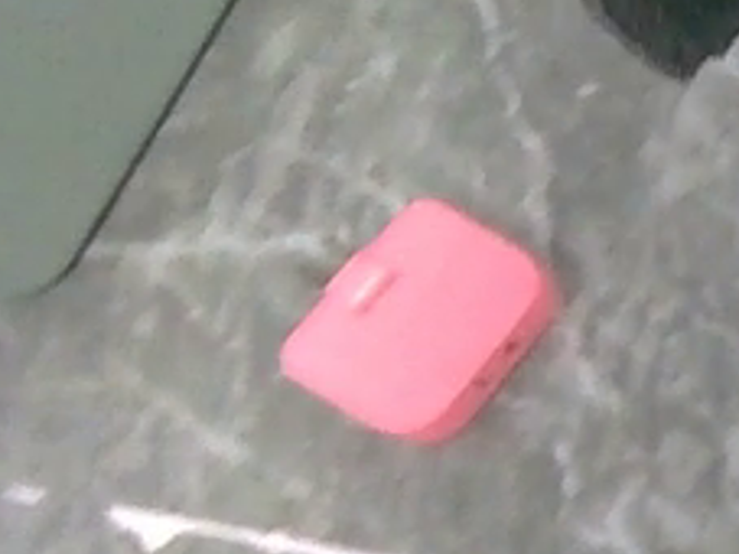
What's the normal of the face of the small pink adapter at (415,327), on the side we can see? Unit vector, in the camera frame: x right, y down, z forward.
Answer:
[-0.41, -0.36, -0.84]
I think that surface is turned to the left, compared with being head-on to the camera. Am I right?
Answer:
yes
